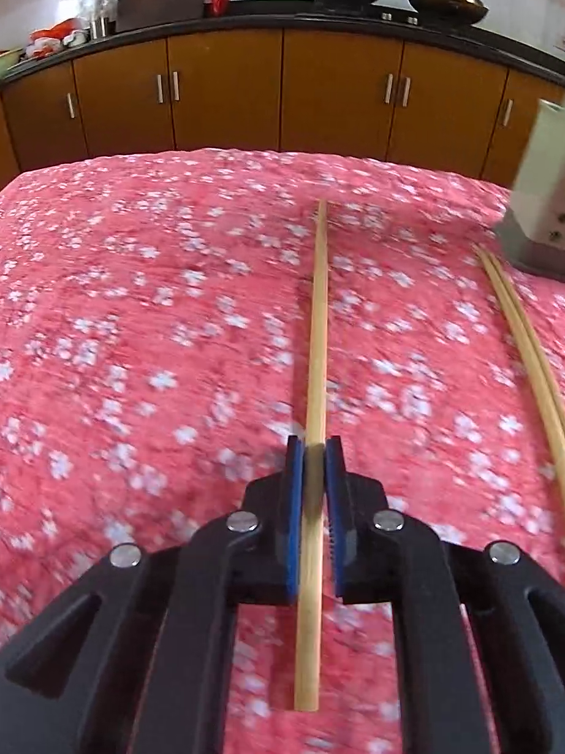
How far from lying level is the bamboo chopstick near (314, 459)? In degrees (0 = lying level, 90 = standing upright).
0°.
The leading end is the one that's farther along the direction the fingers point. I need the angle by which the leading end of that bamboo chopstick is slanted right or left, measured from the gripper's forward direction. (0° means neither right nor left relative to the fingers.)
Right by 3°.
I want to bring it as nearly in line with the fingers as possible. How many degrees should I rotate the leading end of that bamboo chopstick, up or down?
Turn it down by 37°.
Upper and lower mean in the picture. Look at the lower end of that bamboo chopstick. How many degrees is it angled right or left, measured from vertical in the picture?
Left by 2°.
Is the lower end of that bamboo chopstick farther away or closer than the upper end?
Closer.
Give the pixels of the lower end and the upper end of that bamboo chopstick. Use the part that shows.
(304, 712) and (322, 200)
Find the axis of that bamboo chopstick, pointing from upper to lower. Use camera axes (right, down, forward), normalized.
[-0.08, 0.82, -0.57]
